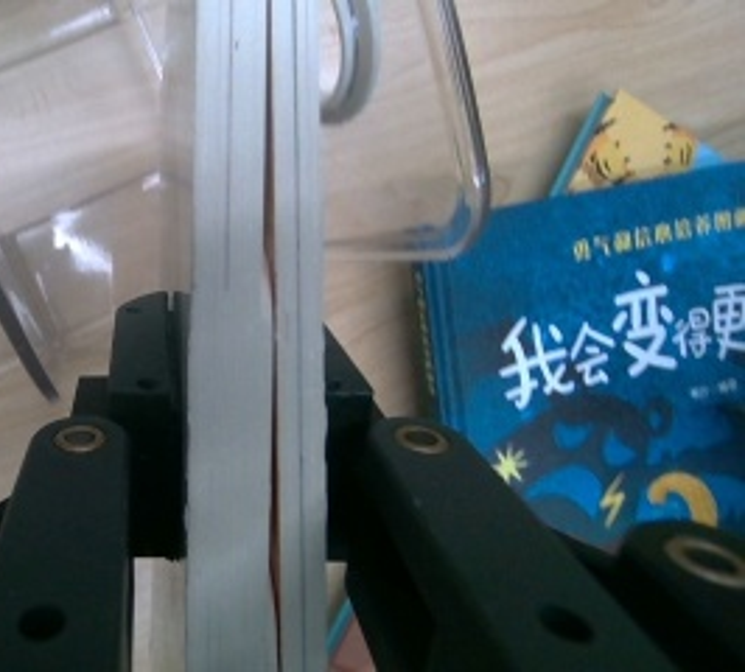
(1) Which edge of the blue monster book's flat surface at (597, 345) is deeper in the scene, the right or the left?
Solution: Right
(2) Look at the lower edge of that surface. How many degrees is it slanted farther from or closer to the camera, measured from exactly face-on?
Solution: Farther by 9 deg
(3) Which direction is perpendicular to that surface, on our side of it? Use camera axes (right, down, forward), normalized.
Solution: [0.49, 0.10, -0.87]
